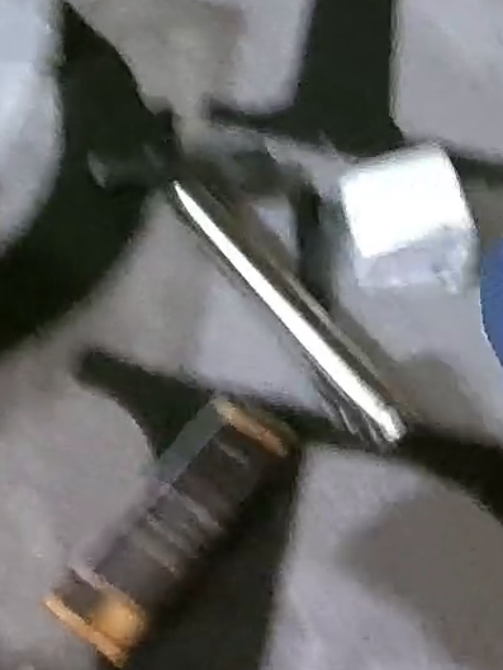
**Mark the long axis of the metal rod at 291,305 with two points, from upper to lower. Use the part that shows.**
184,167 and 401,439

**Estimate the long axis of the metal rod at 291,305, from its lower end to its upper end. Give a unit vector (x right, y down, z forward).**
(-0.55, -0.76, 0.36)

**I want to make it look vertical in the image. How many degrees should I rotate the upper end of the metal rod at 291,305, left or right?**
turn it 38° right

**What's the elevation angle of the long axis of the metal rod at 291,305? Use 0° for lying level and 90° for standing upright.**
2°

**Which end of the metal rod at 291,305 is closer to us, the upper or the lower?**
the lower end

